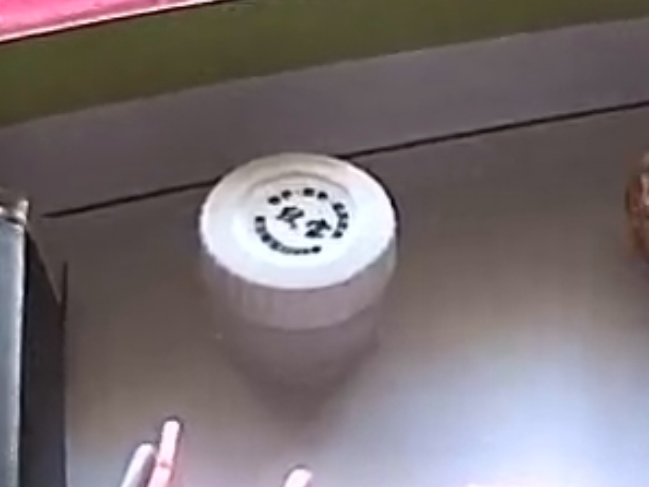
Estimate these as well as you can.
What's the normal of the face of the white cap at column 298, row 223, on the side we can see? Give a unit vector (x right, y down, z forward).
(0.01, -0.69, -0.72)

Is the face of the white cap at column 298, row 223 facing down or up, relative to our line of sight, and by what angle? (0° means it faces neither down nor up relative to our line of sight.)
44° up.

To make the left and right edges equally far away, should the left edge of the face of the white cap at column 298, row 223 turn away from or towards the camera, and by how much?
0°.

